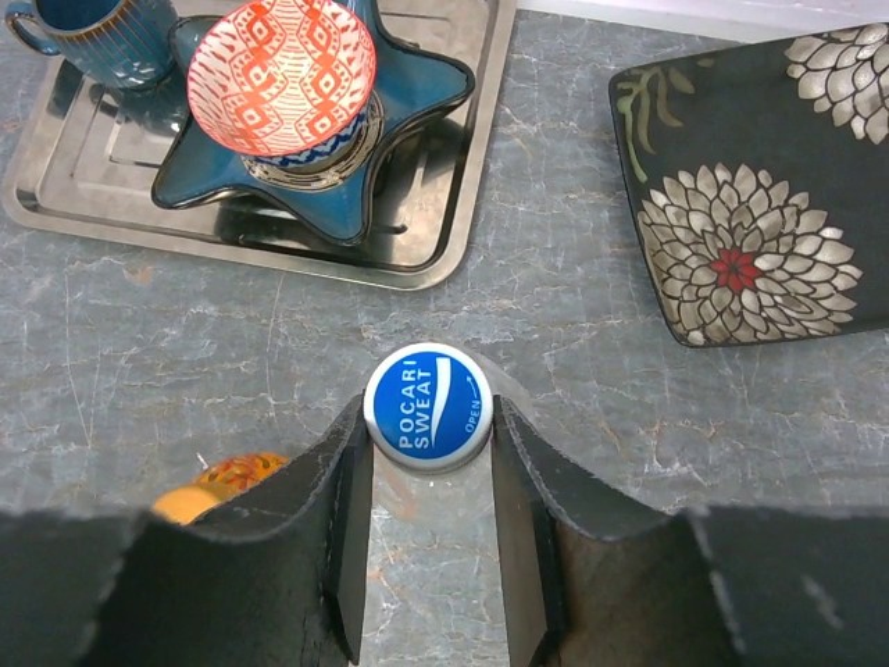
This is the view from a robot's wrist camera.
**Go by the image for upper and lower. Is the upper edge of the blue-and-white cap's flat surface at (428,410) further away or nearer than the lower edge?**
further away

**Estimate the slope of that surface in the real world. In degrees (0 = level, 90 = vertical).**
11°

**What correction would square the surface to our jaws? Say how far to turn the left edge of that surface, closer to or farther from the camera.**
turn it farther from the camera by 1°

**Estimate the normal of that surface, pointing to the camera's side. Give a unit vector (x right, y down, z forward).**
x=0.01, y=-0.39, z=-0.92

